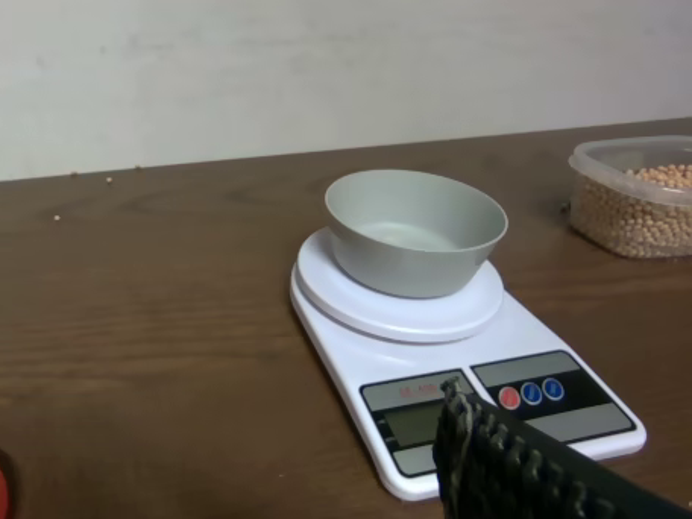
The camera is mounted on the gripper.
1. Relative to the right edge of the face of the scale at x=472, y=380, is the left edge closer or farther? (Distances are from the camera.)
Closer
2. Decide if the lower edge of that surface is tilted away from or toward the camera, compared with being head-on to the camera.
Toward the camera
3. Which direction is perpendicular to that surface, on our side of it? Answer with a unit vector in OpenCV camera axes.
x=0.18, y=-0.77, z=-0.62
